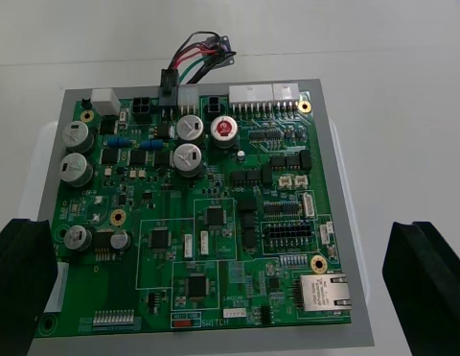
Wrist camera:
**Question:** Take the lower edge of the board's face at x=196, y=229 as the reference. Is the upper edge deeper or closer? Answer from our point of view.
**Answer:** deeper

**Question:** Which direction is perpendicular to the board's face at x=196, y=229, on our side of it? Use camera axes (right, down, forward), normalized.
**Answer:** [-0.02, -0.27, -0.96]

